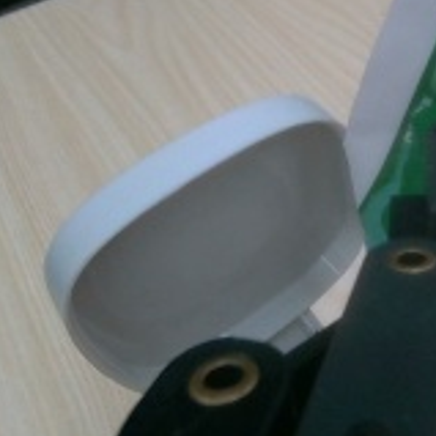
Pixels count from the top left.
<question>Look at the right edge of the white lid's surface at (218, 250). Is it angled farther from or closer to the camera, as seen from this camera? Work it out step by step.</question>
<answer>Normal (right, down, forward): (0.52, 0.66, -0.54)
Result: farther from the camera</answer>
